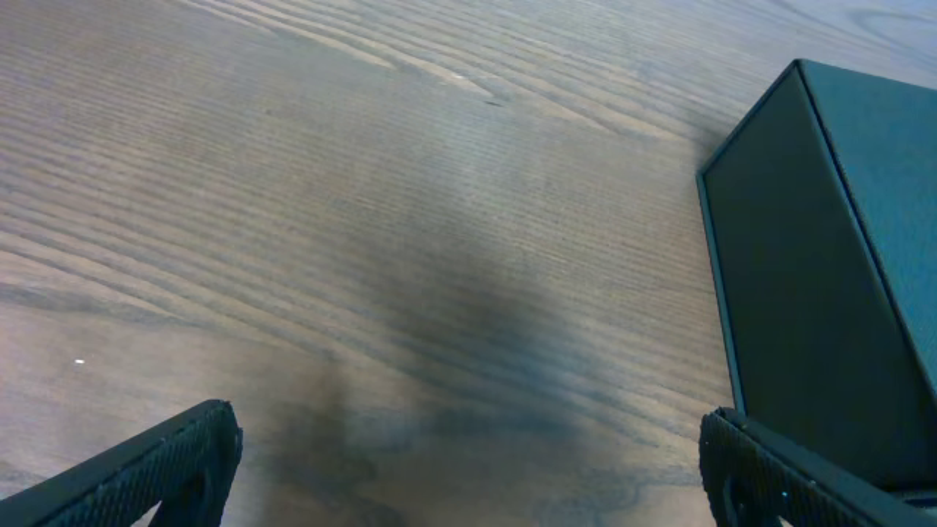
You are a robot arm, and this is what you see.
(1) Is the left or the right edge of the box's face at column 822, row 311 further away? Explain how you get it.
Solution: Normal (right, down, forward): (-0.98, -0.20, -0.05)
Result: left
